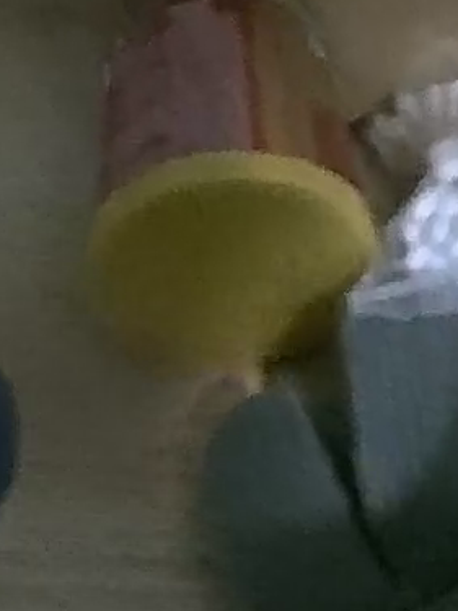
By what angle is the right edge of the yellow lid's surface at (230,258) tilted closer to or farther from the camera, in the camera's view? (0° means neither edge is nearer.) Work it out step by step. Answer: Normal (right, down, forward): x=0.03, y=0.75, z=-0.67
Result: Farther from the camera by 3°.
